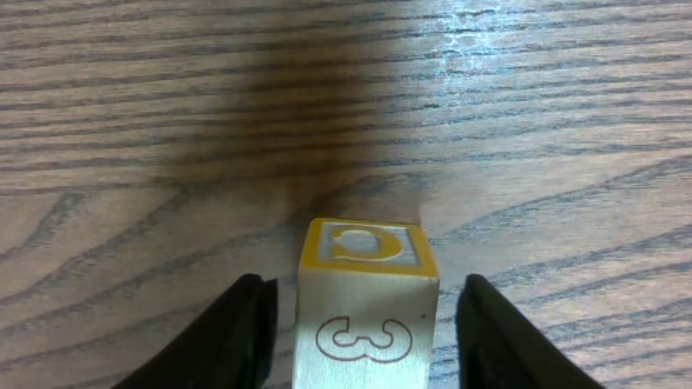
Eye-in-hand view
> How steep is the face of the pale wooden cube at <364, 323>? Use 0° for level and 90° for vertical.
6 deg
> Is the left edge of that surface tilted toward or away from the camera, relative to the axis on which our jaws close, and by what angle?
0 deg
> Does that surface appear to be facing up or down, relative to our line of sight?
down
